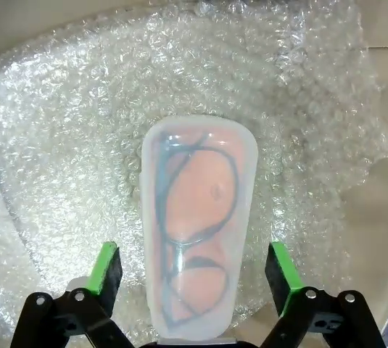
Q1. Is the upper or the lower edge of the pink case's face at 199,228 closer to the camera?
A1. the upper edge

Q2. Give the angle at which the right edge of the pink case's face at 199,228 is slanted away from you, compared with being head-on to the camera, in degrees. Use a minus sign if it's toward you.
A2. 7

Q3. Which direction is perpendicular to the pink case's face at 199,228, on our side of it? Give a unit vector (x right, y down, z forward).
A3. x=0.08, y=0.32, z=-0.95

